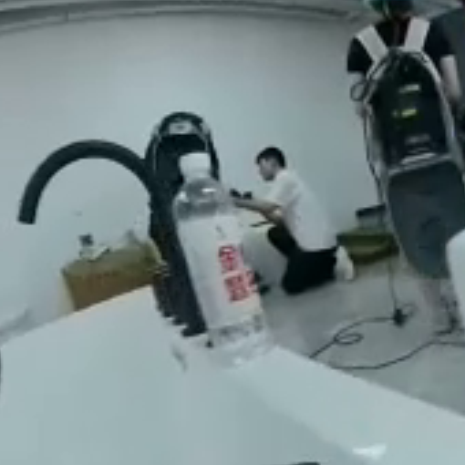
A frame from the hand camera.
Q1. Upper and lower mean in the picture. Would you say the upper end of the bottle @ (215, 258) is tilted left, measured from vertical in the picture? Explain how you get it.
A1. Ends: upper (192, 153); lower (247, 358)
Result: yes

